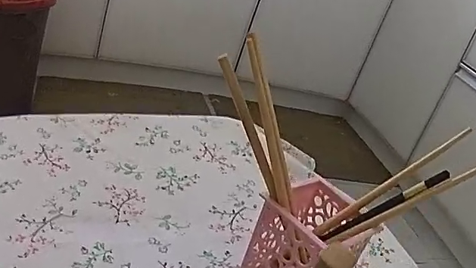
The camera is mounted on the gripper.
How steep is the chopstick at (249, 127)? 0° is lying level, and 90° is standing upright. 52 degrees
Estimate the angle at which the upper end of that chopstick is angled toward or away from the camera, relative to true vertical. 3 degrees away from the camera
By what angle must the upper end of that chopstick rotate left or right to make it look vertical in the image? turn it 21 degrees right
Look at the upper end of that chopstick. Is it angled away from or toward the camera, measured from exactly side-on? toward the camera
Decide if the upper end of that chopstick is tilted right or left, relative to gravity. left
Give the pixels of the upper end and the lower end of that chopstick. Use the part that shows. (222, 55) and (276, 199)
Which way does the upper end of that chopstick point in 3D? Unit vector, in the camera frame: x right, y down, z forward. (-0.35, -0.89, -0.29)
